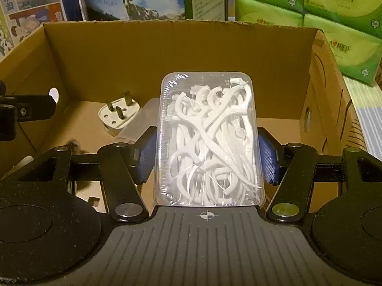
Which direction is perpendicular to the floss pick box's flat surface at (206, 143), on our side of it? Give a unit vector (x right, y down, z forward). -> x=-0.03, y=-0.44, z=-0.90
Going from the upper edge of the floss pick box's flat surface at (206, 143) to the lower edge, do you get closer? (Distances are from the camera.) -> yes
